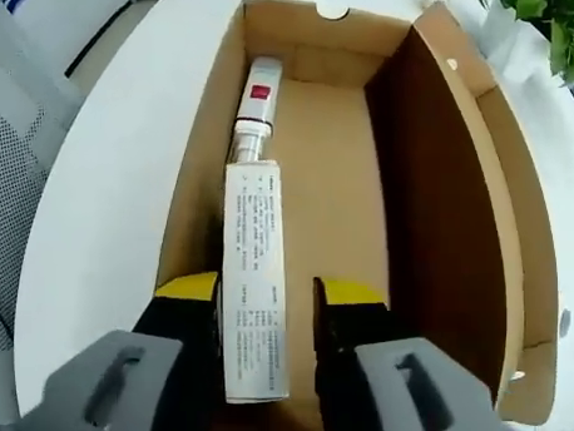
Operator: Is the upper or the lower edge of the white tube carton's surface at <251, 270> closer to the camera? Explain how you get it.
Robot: Normal (right, down, forward): (0.23, -0.36, -0.90)
Result: Lower.
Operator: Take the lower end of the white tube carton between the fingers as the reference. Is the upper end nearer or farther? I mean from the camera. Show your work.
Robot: Ends: upper <254, 162>; lower <257, 403>
Axis, lower to upper (right, down, forward): (-0.06, -0.93, 0.36)
Result: Farther.
